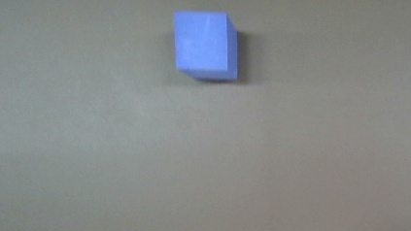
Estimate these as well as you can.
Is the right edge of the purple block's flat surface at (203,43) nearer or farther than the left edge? Nearer.
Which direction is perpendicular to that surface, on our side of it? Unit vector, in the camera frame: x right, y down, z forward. [-0.21, -0.04, -0.98]
